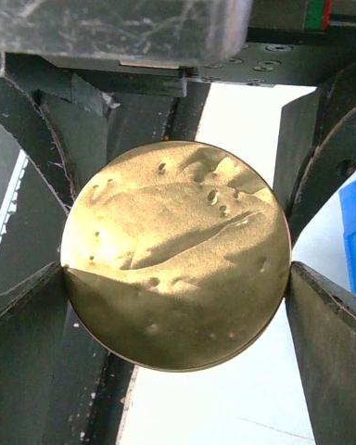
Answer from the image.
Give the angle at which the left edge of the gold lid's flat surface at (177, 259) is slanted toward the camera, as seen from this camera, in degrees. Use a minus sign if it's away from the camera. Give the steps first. Normal (right, down, forward): (-0.06, -0.11, -0.99)
Result: -4
